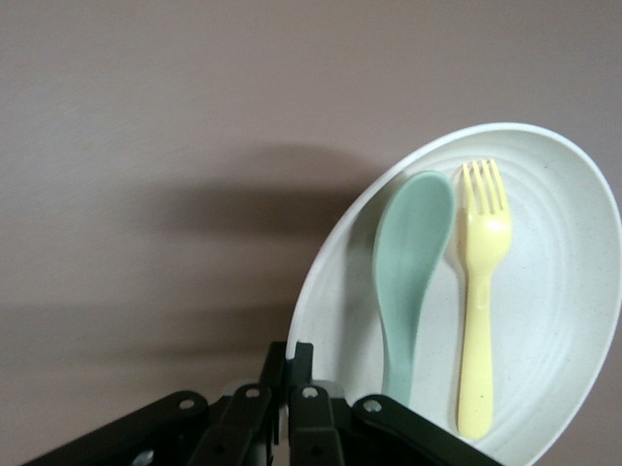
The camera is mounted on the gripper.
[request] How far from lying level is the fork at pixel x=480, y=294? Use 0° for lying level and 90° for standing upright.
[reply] 8 deg
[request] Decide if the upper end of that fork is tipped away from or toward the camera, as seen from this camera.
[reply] toward
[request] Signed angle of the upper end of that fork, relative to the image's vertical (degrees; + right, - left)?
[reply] 4
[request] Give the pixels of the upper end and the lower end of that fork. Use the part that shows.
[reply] x=490, y=160 and x=469, y=437
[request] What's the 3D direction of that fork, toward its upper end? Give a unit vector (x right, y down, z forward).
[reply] x=-0.05, y=-0.97, z=-0.25
